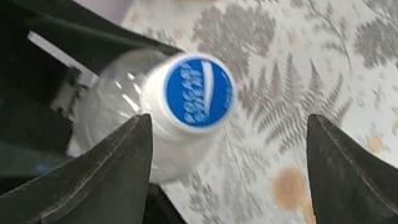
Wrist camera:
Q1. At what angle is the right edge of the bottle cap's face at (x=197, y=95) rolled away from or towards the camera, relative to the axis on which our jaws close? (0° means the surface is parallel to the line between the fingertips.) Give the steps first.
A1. Normal (right, down, forward): x=0.57, y=-0.01, z=-0.82
Line between the fingertips: x=1.00, y=0.01, z=-0.07
Result: away by 39°

